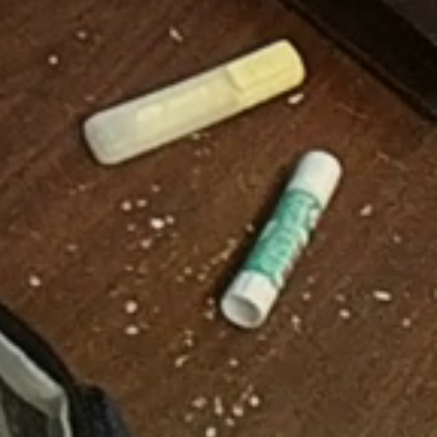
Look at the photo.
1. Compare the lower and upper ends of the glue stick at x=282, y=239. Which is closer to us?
the lower end
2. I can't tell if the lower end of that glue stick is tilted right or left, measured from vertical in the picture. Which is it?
left
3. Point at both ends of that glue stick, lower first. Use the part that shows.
x=234, y=324 and x=327, y=152
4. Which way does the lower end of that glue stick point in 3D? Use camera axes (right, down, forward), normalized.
(-0.41, 0.67, -0.61)
